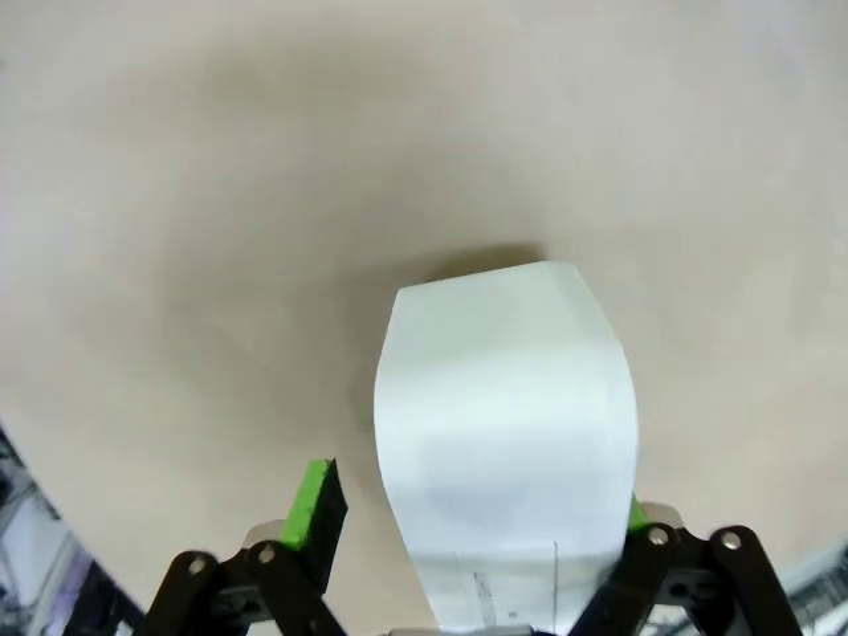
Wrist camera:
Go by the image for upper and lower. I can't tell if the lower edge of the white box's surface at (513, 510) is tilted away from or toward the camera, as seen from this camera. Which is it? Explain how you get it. Normal (right, down, forward): [-0.06, 0.37, -0.93]
Result: away from the camera
